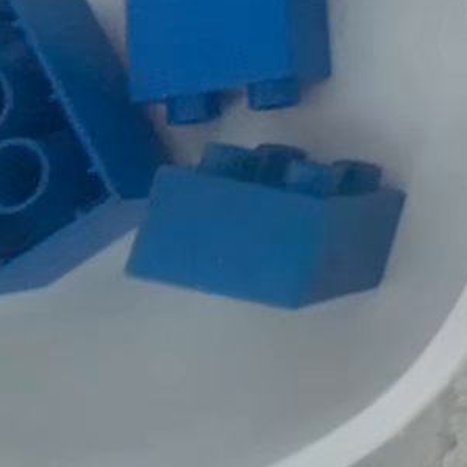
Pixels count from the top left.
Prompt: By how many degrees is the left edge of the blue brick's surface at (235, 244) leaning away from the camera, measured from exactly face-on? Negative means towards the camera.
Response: 29

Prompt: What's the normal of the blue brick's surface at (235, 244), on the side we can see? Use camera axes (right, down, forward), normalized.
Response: x=-0.49, y=0.08, z=-0.87

